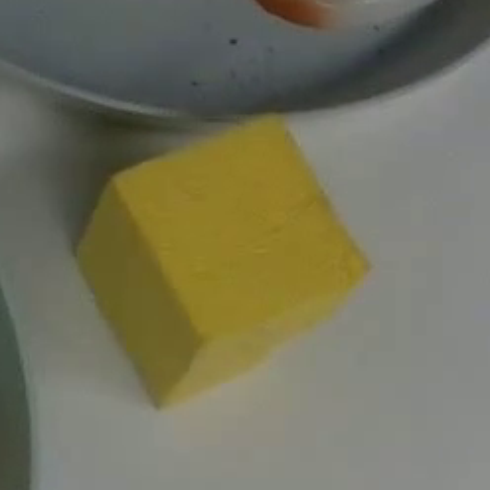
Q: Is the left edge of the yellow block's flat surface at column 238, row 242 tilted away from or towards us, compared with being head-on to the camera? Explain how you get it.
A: Normal (right, down, forward): x=0.26, y=-0.39, z=-0.88
Result: towards us
